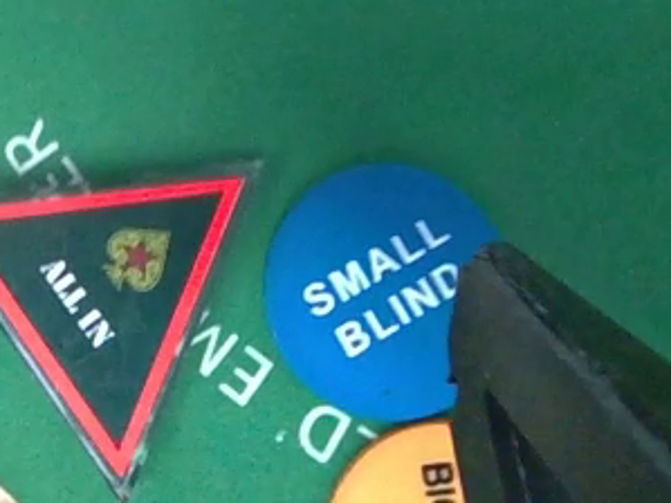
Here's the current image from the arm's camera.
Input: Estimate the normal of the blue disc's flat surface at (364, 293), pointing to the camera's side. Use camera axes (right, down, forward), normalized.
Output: x=0.11, y=0.13, z=-0.99
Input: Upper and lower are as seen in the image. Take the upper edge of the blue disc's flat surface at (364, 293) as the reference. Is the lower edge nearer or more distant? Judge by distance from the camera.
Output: more distant
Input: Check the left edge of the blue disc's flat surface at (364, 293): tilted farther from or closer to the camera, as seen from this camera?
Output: closer
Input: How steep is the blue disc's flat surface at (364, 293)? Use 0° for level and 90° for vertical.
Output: 1°
